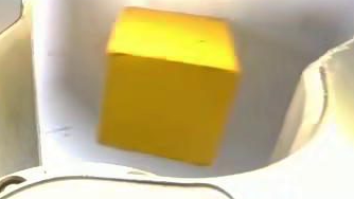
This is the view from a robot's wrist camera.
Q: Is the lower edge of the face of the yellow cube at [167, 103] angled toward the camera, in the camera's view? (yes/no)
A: No.
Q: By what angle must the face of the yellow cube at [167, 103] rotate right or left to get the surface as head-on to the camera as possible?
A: Turn it 3 degrees right.
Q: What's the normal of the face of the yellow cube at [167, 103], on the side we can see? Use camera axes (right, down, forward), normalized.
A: x=-0.02, y=0.53, z=-0.85
